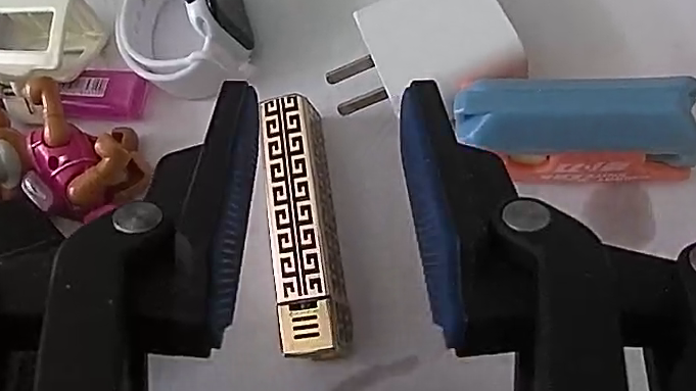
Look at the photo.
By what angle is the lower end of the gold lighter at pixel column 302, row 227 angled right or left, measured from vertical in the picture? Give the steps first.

Ends: lower column 319, row 359; upper column 286, row 94
Result: 7° right

